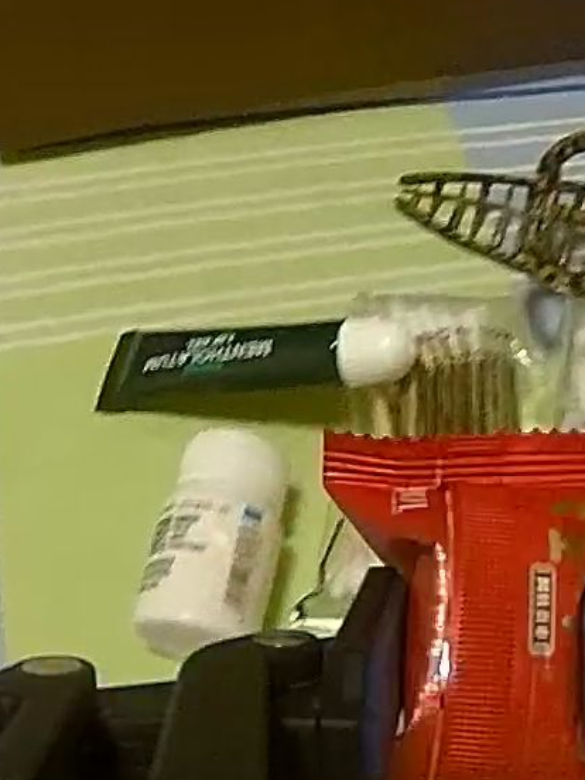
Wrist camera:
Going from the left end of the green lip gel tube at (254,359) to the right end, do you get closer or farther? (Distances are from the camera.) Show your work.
Ends: right (416,347); left (93,372)
Axis, left to right (right, down, forward): (0.88, -0.06, -0.47)
Result: closer

